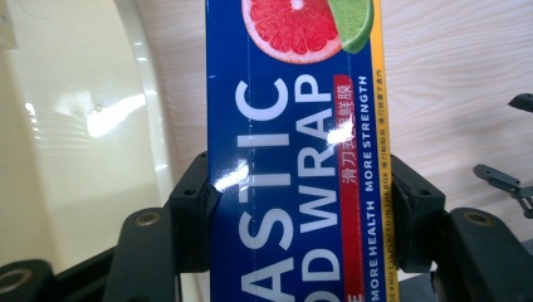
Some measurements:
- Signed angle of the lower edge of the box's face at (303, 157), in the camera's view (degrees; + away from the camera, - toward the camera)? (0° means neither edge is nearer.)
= -4
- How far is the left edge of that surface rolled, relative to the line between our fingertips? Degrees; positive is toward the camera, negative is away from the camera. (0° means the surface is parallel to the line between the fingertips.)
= 1
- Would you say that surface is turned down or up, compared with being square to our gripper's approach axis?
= up
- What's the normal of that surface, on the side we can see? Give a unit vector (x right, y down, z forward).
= x=0.01, y=-0.10, z=-0.99
